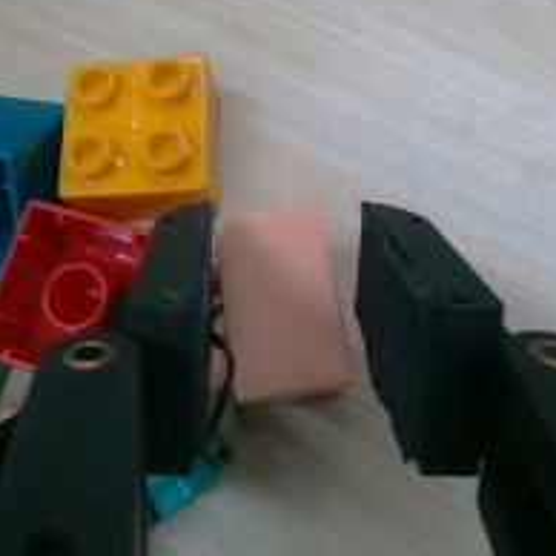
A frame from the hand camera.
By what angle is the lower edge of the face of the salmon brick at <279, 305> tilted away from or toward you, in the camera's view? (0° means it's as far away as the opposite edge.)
toward by 14 degrees

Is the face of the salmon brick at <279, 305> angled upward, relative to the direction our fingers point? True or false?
true

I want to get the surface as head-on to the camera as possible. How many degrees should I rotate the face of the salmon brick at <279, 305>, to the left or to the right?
turn it right by 3 degrees

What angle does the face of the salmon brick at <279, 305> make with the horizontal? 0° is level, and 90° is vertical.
4 degrees

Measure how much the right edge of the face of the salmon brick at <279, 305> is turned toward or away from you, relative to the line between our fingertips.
toward by 7 degrees

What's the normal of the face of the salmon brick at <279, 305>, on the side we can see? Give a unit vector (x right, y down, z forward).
[-0.06, -0.29, -0.96]

